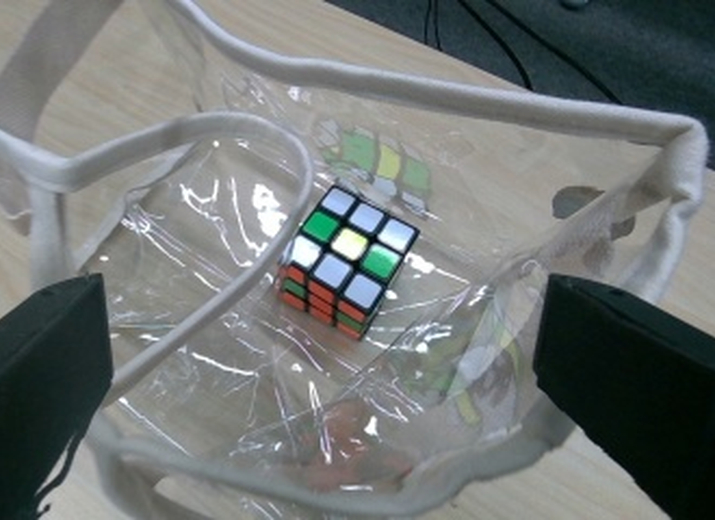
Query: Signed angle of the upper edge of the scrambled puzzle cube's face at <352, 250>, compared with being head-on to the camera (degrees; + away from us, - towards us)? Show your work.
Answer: Normal (right, down, forward): (0.14, -0.40, -0.91)
Result: 25
